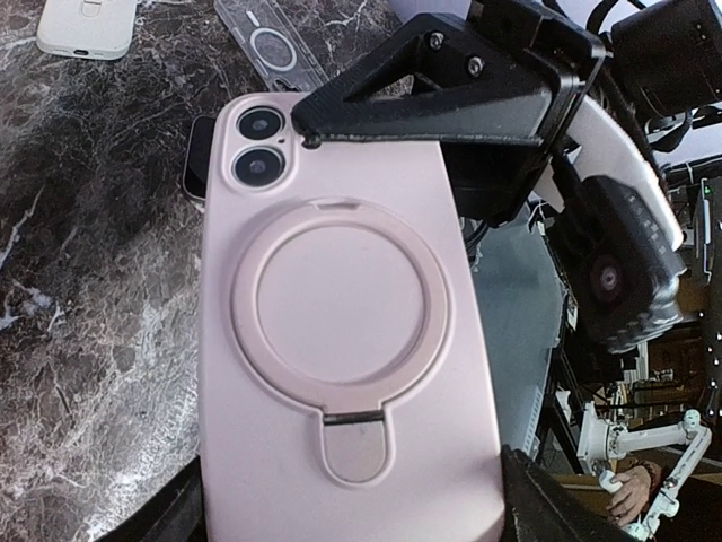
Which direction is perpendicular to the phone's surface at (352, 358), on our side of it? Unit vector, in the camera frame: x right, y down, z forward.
x=0.11, y=-0.35, z=-0.93
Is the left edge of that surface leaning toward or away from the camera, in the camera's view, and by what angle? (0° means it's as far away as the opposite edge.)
5 degrees toward the camera
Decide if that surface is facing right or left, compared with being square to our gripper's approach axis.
right
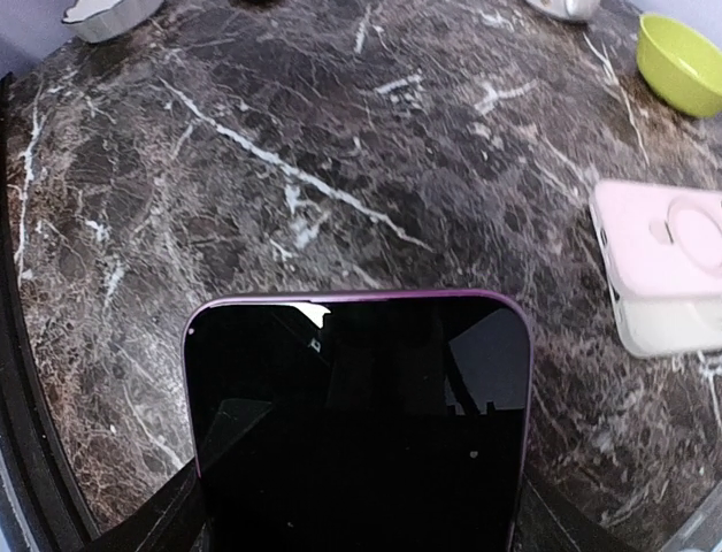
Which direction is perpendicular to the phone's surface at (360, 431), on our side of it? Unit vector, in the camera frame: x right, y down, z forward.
x=-0.02, y=0.02, z=-1.00
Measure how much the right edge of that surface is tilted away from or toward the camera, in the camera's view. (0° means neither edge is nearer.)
1 degree toward the camera
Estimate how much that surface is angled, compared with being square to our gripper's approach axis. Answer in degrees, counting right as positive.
-1
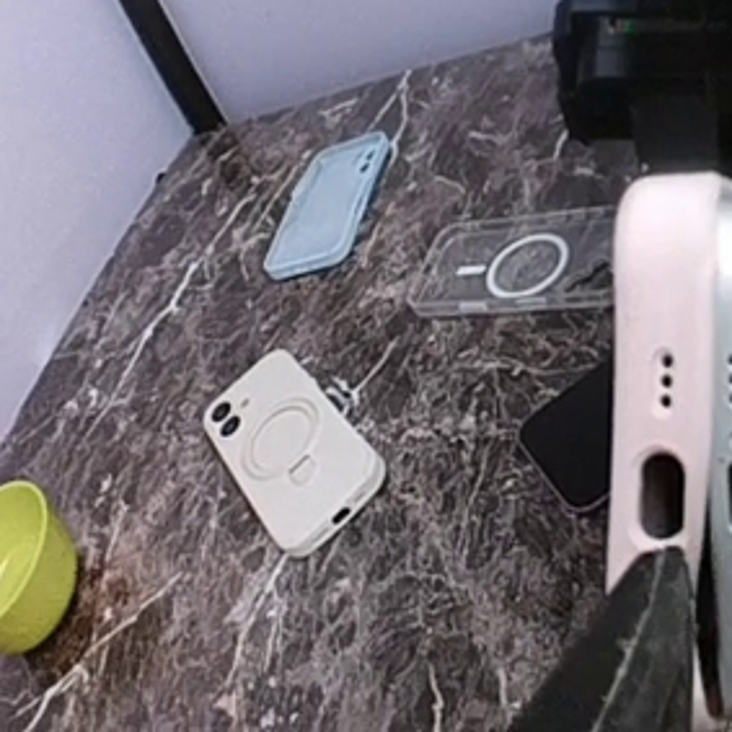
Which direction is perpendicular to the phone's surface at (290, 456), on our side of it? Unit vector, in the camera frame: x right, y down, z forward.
x=-0.51, y=-0.61, z=-0.61
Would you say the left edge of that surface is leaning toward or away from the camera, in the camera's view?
away from the camera
